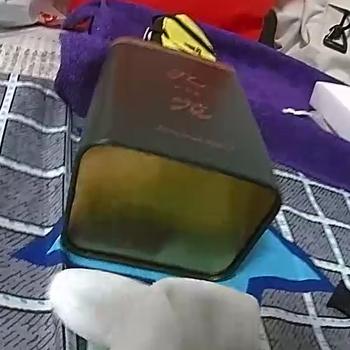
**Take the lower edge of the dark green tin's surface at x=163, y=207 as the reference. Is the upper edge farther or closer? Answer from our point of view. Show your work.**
Normal (right, down, forward): [0.01, 0.63, -0.78]
Result: closer

